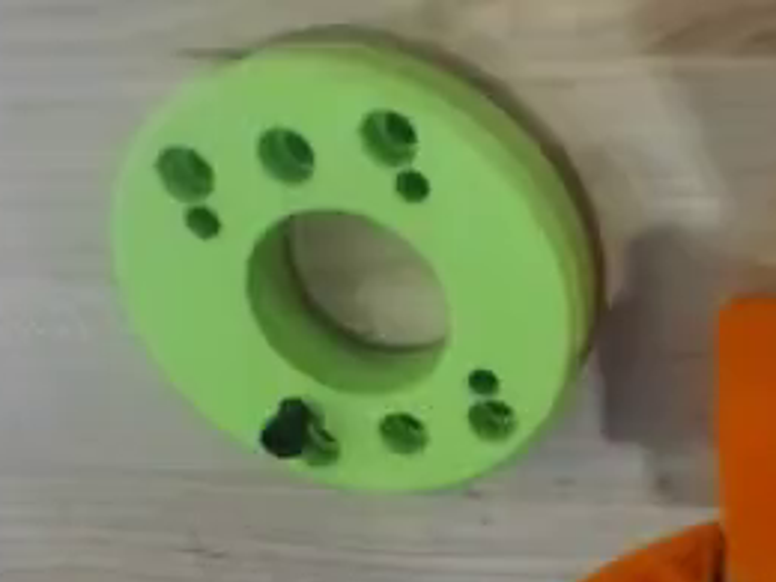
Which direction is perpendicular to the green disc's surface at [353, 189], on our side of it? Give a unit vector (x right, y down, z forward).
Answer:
x=-0.29, y=0.40, z=-0.87
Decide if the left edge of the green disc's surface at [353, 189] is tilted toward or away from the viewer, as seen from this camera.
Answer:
away from the viewer
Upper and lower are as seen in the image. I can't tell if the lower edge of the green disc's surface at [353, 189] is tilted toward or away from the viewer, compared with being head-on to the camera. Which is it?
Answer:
away from the viewer
